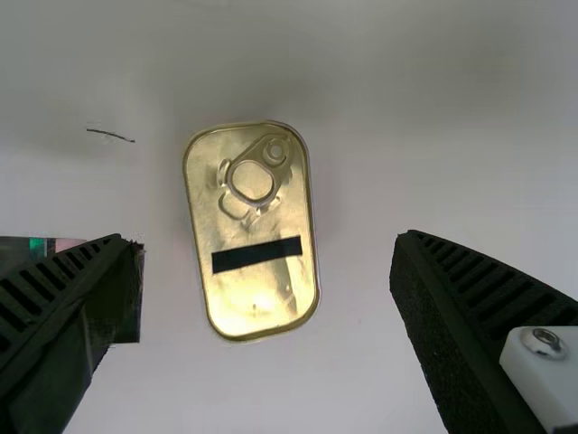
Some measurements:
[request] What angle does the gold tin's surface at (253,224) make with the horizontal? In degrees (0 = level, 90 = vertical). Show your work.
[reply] Normal (right, down, forward): [0.15, 0.23, -0.96]
Up: [0.24, 0.21, -0.95]
Result: 6°
